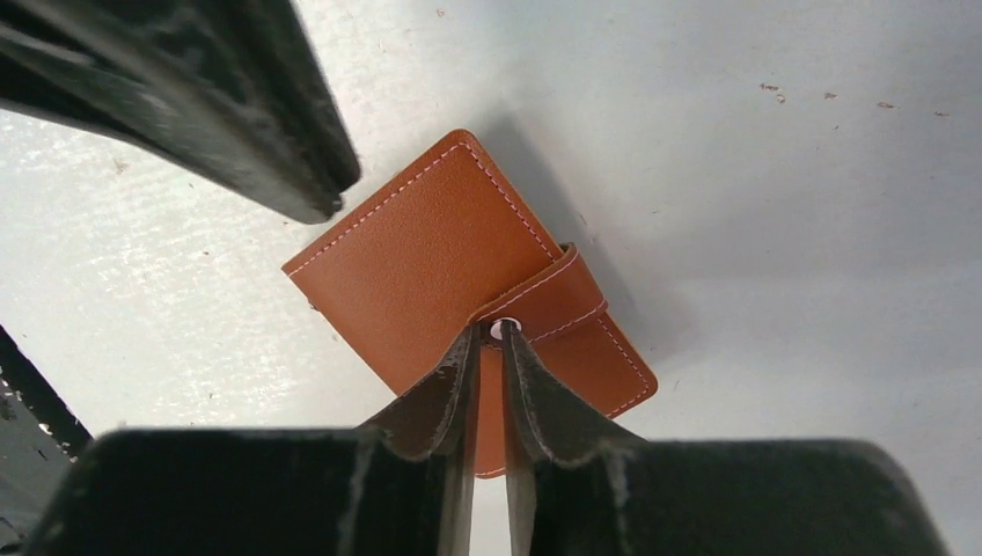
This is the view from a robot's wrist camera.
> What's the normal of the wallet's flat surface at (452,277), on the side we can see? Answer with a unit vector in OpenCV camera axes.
[-0.11, 0.43, -0.90]
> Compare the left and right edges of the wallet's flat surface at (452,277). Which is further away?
the left edge
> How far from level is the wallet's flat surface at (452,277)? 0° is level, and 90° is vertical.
2 deg
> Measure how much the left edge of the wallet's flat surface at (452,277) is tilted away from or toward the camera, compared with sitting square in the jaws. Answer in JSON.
{"direction": "away", "degrees": 6}
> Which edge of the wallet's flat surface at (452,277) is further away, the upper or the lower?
the lower edge
